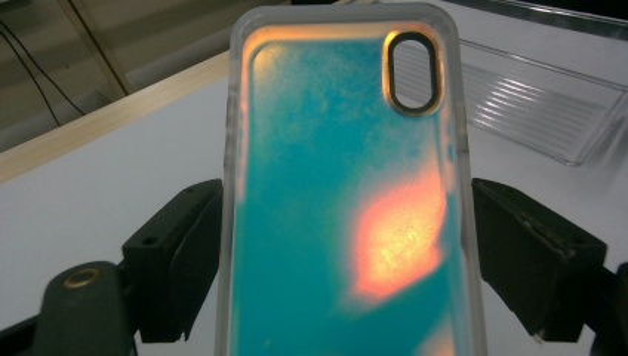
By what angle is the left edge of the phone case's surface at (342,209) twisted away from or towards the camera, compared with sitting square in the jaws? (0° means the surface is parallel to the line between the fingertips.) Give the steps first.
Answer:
Normal (right, down, forward): x=-0.01, y=-0.15, z=-0.99
Line between the fingertips: x=1.00, y=0.00, z=0.00
Result: 0°.
